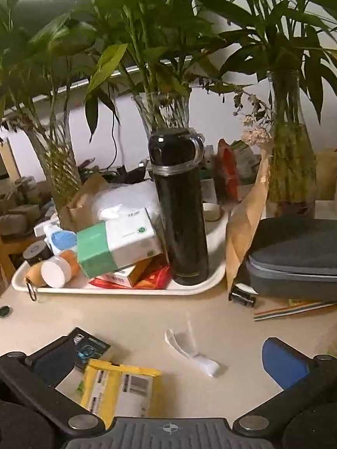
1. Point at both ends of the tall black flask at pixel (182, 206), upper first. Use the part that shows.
(171, 128) and (191, 285)
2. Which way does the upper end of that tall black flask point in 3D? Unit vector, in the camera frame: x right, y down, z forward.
x=-0.14, y=-0.86, z=-0.49
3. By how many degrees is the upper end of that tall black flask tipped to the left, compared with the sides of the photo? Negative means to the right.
7
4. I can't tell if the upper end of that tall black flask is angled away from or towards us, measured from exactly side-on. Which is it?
Towards us.
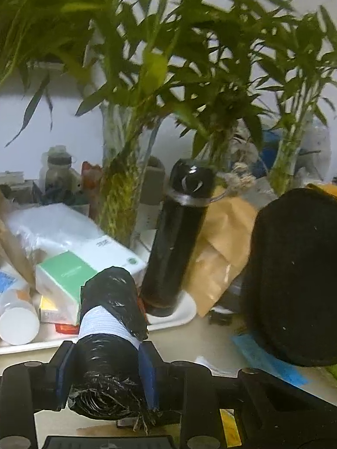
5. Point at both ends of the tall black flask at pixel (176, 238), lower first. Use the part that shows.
(154, 315) and (196, 161)
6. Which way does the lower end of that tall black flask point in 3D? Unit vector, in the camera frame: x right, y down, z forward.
x=-0.23, y=0.90, z=0.36
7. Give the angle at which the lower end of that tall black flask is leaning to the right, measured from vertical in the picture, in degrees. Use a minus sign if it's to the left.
-15
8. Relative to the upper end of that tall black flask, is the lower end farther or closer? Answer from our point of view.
Farther.
